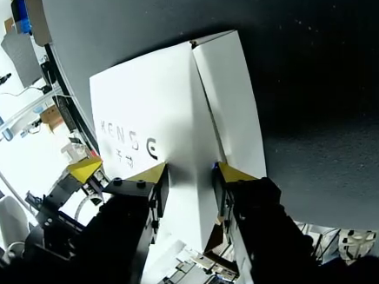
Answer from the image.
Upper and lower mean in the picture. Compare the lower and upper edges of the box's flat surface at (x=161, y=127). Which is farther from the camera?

lower

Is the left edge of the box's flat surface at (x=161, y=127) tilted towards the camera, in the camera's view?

no

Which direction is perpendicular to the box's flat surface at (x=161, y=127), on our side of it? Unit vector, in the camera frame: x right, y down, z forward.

(-0.68, 0.31, -0.66)

